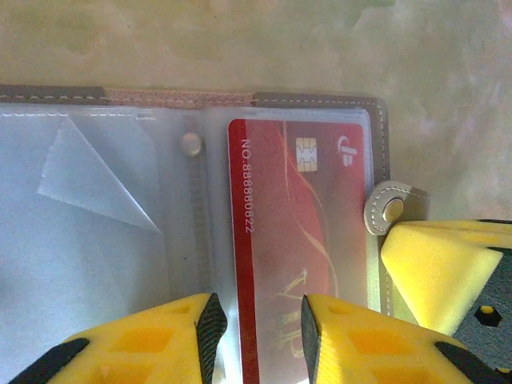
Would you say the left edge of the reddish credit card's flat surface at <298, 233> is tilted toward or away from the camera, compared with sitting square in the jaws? Toward the camera.
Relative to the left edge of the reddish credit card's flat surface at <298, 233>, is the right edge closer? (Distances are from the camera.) No.
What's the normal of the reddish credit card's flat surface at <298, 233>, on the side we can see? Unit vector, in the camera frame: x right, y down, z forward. (0.49, 0.01, -0.87)
